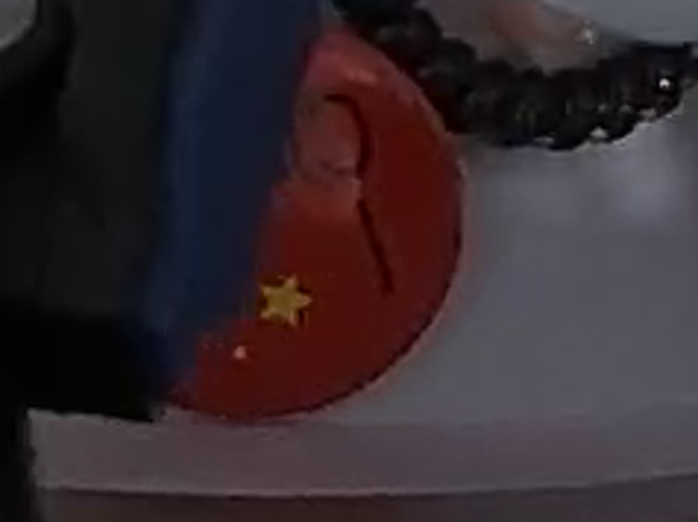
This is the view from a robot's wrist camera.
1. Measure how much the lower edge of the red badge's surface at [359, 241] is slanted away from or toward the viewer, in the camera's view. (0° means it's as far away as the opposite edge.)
7° away.
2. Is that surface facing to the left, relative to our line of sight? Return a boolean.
False
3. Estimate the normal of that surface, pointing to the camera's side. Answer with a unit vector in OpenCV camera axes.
[0.27, 0.12, -0.96]
